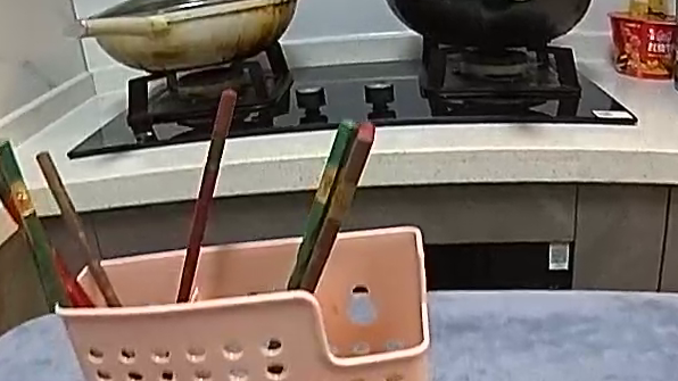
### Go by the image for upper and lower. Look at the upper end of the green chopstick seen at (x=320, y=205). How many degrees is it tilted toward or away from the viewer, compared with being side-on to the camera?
23° toward

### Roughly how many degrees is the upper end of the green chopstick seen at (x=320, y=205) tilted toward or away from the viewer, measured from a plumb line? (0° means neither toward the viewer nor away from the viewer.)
4° toward

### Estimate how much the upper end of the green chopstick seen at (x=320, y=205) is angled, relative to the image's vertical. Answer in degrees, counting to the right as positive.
18

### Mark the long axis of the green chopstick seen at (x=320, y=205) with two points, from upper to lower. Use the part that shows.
(x=348, y=120) and (x=292, y=289)

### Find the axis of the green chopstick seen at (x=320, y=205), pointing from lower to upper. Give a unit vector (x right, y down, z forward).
(0.30, -0.88, -0.36)

